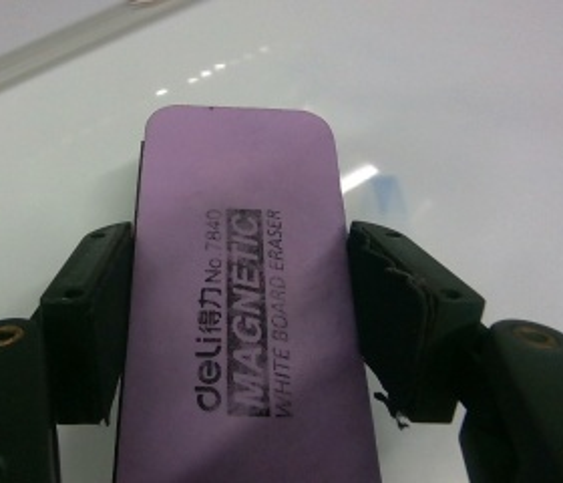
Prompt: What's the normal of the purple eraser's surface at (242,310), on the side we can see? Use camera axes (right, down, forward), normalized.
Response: (0.20, -0.42, -0.88)

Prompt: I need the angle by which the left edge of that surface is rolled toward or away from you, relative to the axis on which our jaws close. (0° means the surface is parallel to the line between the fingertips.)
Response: 2° toward

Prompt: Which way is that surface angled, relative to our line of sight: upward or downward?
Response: up

